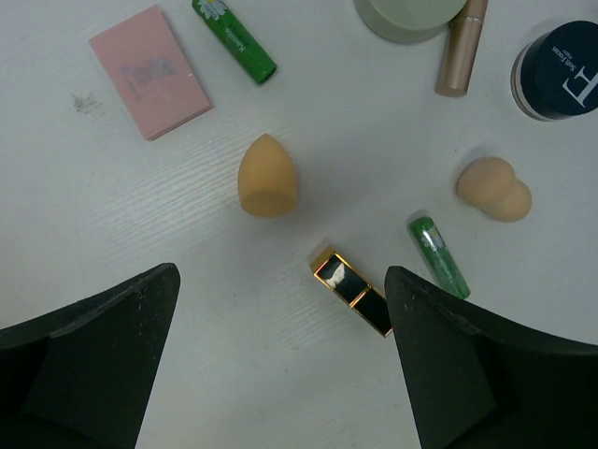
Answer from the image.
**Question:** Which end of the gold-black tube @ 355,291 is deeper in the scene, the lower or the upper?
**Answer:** Lower.

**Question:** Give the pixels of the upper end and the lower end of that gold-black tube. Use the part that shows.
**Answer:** 320,254 and 392,330

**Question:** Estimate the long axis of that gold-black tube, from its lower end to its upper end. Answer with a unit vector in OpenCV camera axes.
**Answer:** [-0.68, -0.72, -0.14]

